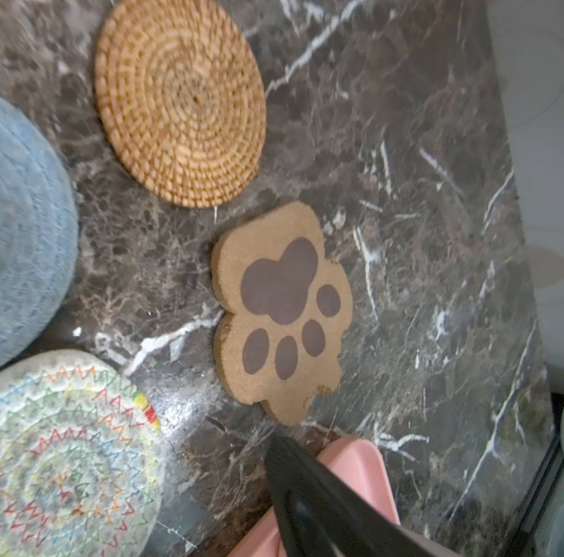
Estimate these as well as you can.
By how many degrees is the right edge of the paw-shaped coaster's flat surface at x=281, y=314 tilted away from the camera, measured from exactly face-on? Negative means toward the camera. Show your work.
Normal (right, down, forward): [0.79, 0.00, -0.62]
Result: 52
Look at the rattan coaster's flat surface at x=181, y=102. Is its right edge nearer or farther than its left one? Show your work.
Normal (right, down, forward): [0.78, -0.01, -0.62]
Result: farther
